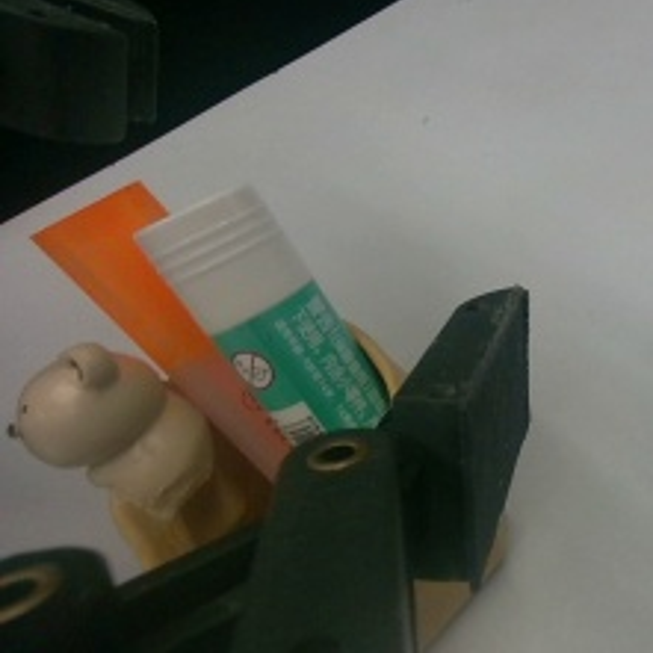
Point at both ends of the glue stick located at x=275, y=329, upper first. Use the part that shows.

x=194, y=207 and x=349, y=441

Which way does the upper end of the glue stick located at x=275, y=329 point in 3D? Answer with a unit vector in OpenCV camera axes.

(-0.50, -0.86, -0.12)

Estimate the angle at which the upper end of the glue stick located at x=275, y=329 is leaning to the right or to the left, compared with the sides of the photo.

34° to the left.

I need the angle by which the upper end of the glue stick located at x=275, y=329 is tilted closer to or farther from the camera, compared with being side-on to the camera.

6° closer to the camera.

